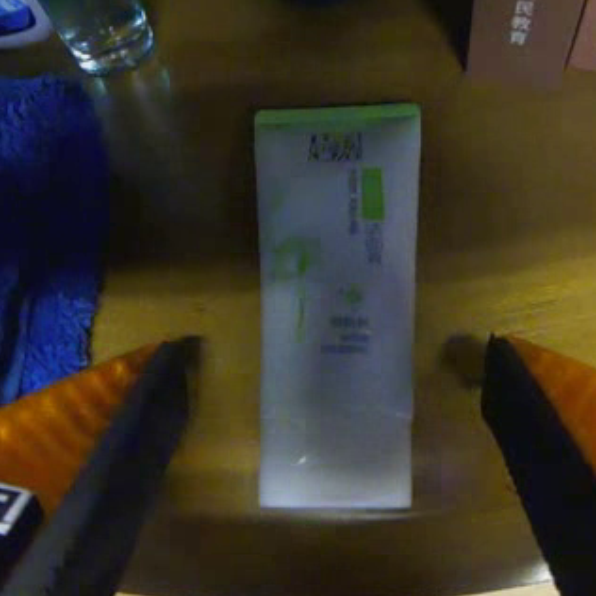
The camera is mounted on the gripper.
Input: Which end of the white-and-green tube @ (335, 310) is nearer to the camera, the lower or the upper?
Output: lower
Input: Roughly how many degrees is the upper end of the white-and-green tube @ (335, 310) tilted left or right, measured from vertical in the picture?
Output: 0 deg
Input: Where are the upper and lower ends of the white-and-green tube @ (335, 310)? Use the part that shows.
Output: (334, 104) and (335, 513)
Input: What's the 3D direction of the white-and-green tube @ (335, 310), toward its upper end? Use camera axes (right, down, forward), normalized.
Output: [0.02, -0.97, 0.26]
